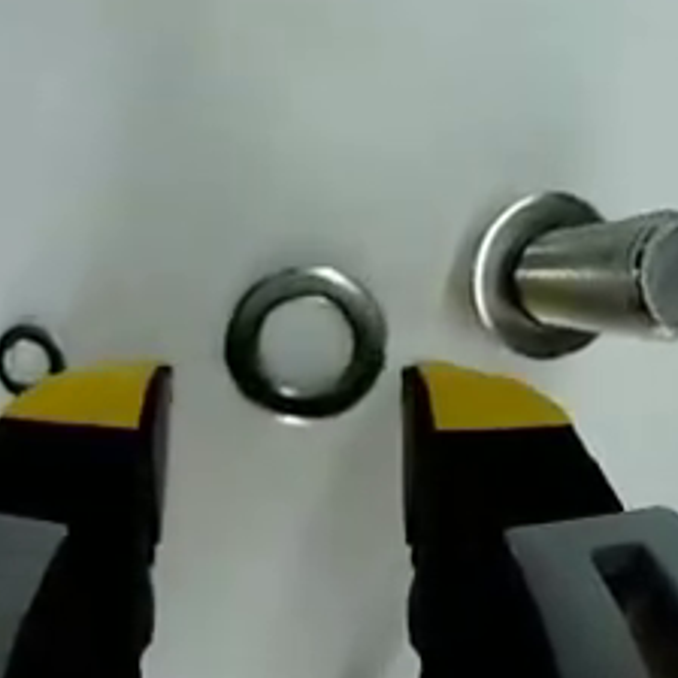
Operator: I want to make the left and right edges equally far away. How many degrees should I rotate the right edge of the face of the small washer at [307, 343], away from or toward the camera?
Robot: Turn it toward the camera by 1 degree.
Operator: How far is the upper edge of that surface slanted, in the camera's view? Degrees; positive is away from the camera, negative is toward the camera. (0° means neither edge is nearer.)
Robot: -7
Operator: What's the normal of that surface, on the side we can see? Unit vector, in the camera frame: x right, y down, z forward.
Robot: [0.06, 0.11, -0.99]
